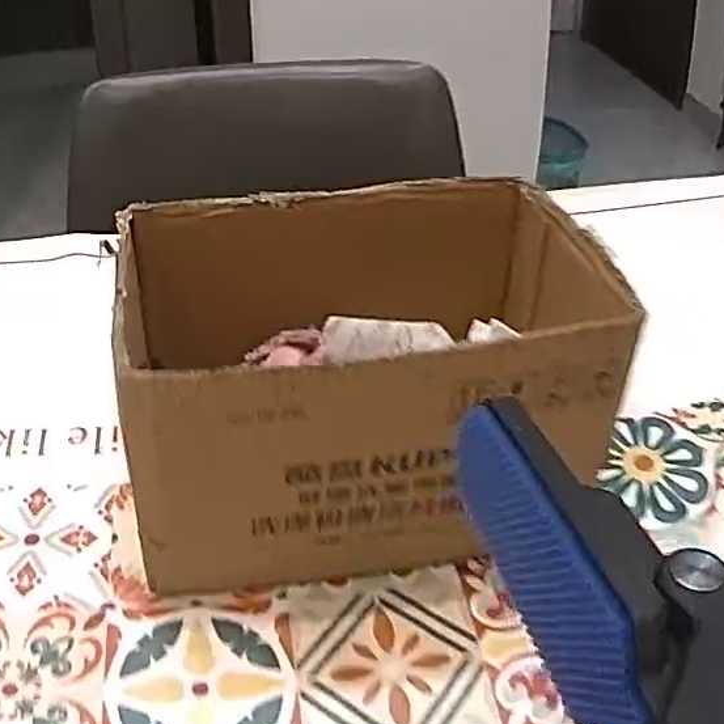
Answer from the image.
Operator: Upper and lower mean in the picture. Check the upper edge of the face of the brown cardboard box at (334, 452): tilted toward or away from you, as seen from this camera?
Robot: toward
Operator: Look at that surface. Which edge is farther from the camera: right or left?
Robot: right
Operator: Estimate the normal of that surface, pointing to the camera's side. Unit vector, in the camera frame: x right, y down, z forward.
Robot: x=0.21, y=0.63, z=-0.75
